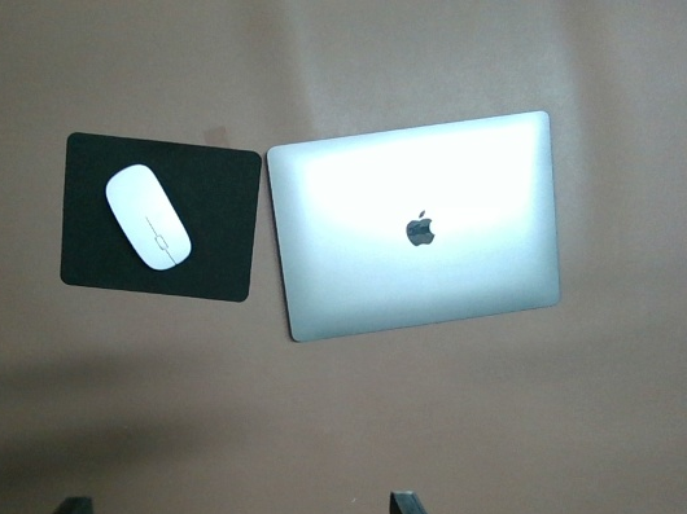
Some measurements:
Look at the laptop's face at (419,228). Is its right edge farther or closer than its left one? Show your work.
Normal (right, down, forward): [0.16, 0.03, -0.99]
Result: farther
